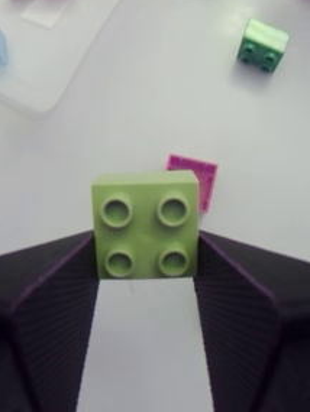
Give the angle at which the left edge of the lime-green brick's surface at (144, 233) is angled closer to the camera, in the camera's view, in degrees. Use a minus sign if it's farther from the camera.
-1
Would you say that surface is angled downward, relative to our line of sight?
yes
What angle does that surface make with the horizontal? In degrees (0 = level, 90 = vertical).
16 degrees
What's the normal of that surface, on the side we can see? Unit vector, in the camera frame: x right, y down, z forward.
(0.01, 0.22, -0.97)
